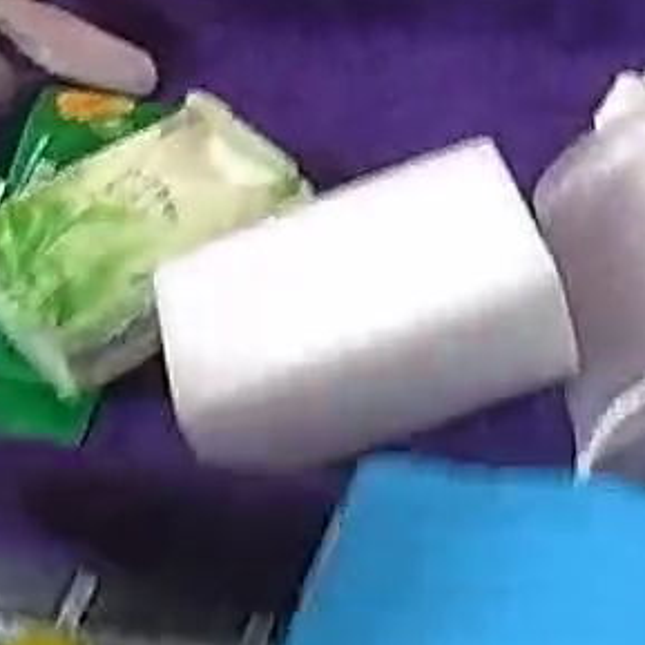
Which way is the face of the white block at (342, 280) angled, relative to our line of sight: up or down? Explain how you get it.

Normal (right, down, forward): (-0.29, -0.66, -0.69)
Result: Up

